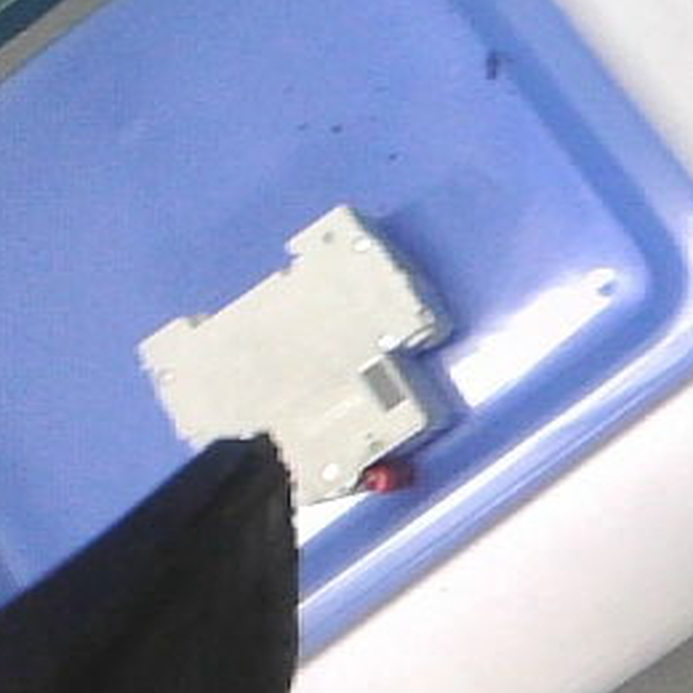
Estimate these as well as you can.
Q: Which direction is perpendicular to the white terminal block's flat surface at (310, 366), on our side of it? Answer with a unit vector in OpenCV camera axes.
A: [-0.30, -0.04, -0.95]
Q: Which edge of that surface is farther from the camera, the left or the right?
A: the left edge
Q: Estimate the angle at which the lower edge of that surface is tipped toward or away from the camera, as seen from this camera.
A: toward the camera by 1 deg
